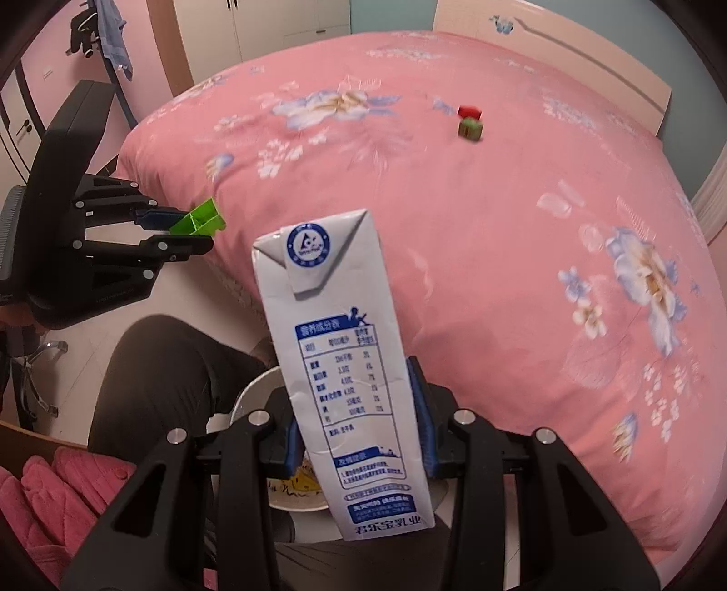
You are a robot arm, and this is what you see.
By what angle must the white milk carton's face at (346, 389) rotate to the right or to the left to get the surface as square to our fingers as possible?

Turn it 4 degrees to the left

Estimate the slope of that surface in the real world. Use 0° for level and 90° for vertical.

27 degrees

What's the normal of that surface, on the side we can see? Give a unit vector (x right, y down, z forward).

x=0.09, y=-0.04, z=-1.00

